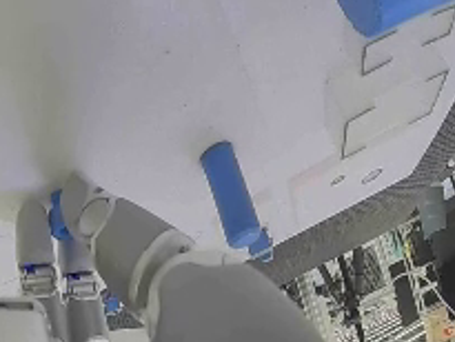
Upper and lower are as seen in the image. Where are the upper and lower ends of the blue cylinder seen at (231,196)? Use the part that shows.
(213,145) and (248,247)
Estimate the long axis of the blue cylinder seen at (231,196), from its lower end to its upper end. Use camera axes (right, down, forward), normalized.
(-0.35, -0.80, 0.49)
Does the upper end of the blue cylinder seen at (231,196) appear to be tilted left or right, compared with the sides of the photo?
left
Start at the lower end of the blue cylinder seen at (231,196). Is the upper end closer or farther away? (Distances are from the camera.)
farther away
